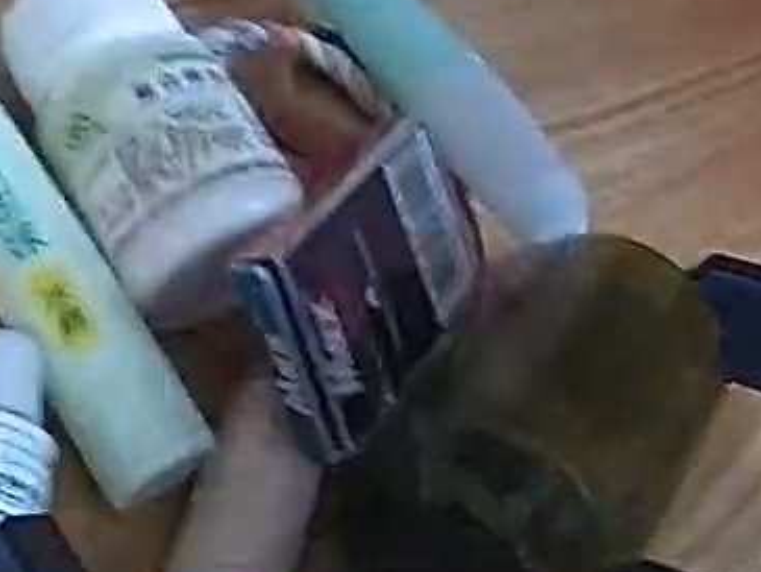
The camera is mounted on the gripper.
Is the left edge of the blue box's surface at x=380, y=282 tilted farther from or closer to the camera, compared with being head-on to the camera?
closer

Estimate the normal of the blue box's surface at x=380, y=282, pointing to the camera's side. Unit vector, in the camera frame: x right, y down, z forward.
[0.82, -0.17, -0.54]

